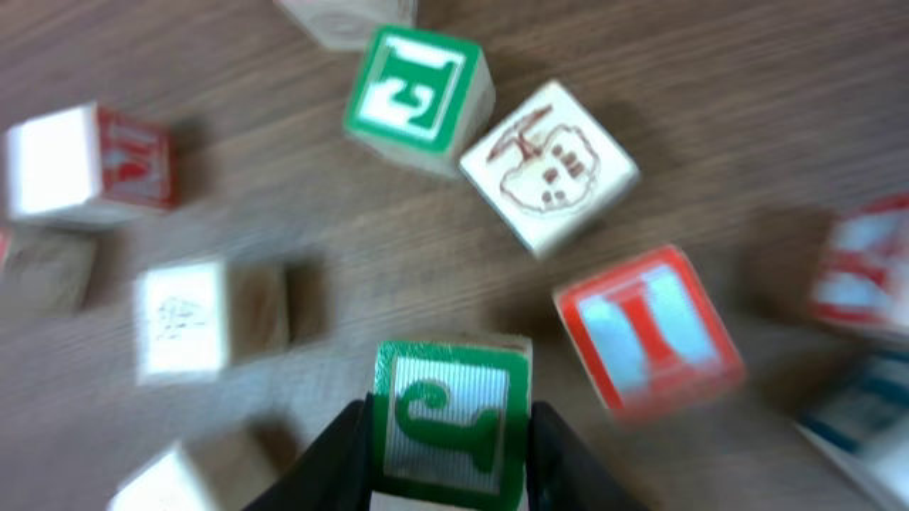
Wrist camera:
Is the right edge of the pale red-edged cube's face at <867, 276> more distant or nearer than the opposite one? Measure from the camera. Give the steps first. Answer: Normal (right, down, forward): [-0.94, -0.26, 0.21]
Result: Nearer
